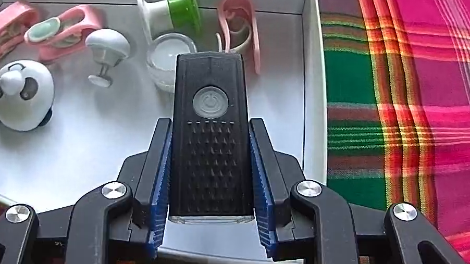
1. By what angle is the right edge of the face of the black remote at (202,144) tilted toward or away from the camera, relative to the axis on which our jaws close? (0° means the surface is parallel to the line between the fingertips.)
4 degrees toward the camera
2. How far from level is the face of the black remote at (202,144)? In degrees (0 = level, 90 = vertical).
1 degree
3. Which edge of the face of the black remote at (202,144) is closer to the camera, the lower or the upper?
the lower edge
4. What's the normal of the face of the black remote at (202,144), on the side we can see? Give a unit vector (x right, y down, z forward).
[0.02, -0.38, -0.93]
